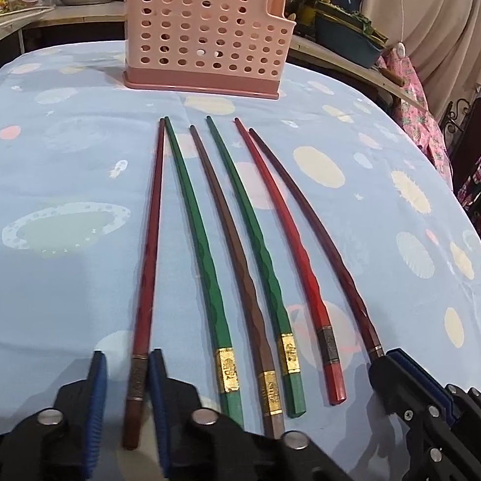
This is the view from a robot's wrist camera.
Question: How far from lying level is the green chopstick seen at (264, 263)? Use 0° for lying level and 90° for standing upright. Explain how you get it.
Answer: Ends: lower (297, 416); upper (207, 116)
Axis, upper to lower (right, down, forward): x=0.23, y=0.78, z=-0.59
Up: x=0.30, y=-0.63, z=-0.72
Result: 0 deg.

